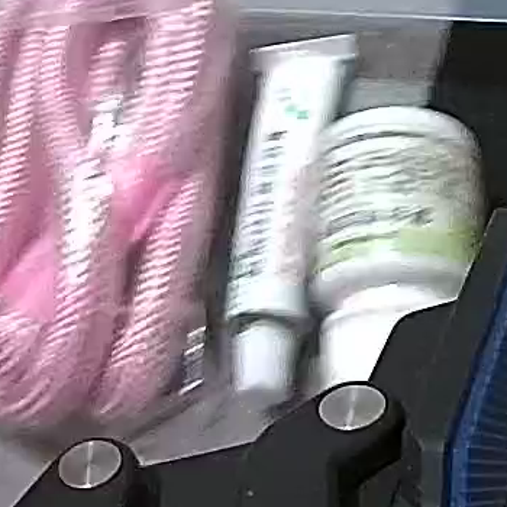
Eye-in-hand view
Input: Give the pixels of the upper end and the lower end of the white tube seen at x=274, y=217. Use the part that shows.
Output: x=307, y=27 and x=254, y=408
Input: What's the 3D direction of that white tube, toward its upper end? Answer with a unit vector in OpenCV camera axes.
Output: [0.14, -0.86, 0.49]
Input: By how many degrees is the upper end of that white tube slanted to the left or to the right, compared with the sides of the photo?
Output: right by 8 degrees
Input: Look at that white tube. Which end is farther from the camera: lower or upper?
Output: upper
